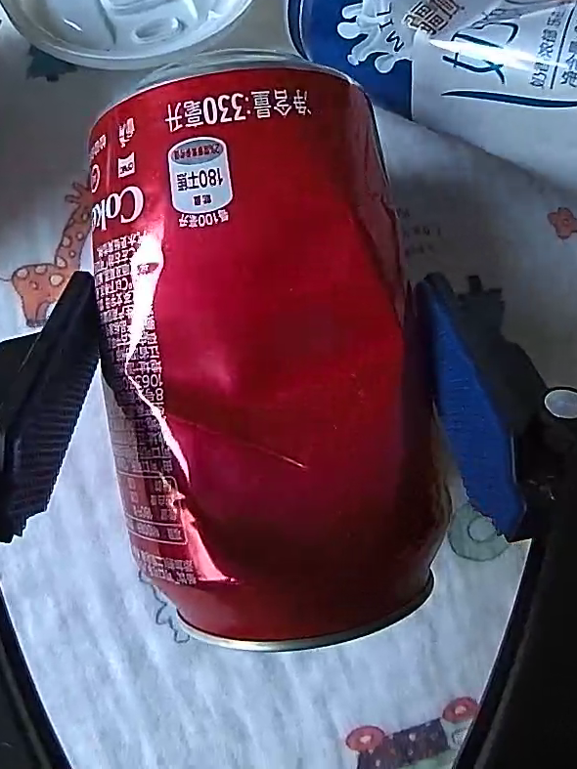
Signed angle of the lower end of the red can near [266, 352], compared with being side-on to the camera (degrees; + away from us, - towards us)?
1
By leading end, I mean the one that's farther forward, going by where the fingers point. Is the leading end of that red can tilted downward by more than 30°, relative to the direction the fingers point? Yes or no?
no
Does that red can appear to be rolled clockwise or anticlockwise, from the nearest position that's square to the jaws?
anticlockwise
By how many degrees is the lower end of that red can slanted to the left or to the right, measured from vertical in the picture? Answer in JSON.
{"direction": "right", "degrees": 10}
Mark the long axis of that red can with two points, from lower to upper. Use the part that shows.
[321, 645] and [216, 51]
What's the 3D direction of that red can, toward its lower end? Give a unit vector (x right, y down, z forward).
(0.17, 0.98, 0.07)
